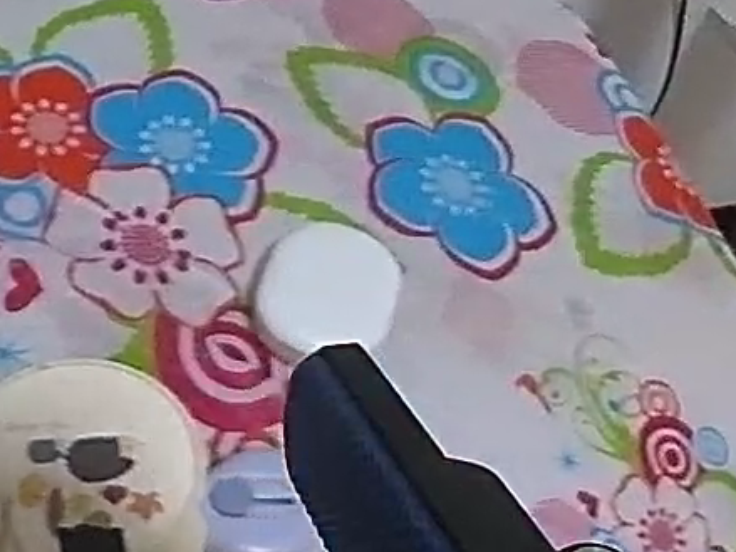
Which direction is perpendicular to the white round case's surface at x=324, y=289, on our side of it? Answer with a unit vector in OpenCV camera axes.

x=0.25, y=-0.56, z=-0.79

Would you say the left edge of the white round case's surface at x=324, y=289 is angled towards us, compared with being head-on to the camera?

Yes.

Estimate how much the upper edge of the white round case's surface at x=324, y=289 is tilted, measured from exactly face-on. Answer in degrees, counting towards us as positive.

-34

